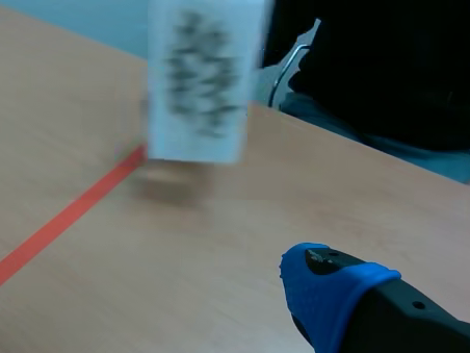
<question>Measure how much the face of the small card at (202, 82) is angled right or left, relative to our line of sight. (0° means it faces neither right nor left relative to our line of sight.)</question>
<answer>0 degrees</answer>
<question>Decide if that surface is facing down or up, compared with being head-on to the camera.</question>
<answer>Down</answer>
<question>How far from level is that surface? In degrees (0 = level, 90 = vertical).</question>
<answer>82 degrees</answer>
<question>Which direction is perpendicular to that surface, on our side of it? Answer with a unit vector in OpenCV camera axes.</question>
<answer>x=0.06, y=0.51, z=-0.86</answer>
